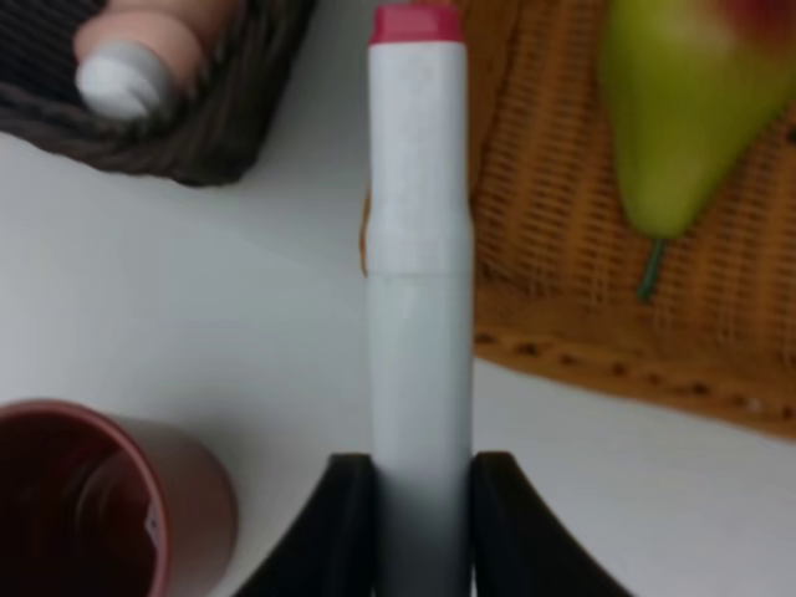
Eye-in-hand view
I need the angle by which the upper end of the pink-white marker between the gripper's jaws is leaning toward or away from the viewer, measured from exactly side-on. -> Toward the viewer by 7°.
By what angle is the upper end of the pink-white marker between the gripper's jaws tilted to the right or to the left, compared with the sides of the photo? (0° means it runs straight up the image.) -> To the left by 1°.
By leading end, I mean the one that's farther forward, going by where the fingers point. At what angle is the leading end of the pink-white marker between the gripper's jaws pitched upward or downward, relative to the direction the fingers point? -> Upward by 74°.
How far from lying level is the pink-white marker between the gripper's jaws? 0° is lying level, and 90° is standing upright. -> 17°.
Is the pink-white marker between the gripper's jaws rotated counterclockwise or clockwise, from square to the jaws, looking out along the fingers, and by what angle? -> Counterclockwise by 1°.
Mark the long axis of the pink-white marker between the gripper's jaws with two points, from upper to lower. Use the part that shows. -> [420, 4] and [427, 596]
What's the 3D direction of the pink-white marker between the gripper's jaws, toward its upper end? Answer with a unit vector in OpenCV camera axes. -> [-0.02, -0.99, -0.10]
